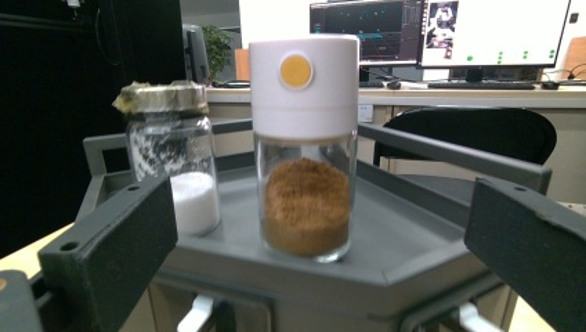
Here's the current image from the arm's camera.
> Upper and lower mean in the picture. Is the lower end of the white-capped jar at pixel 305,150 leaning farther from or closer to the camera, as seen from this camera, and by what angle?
17° farther from the camera
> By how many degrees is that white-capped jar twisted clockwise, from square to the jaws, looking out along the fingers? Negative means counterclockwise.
-1
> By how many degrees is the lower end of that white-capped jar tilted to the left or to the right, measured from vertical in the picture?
0°
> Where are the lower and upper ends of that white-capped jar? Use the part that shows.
305,260 and 306,35
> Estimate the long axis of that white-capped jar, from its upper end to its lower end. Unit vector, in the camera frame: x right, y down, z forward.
[0.01, 0.95, 0.31]
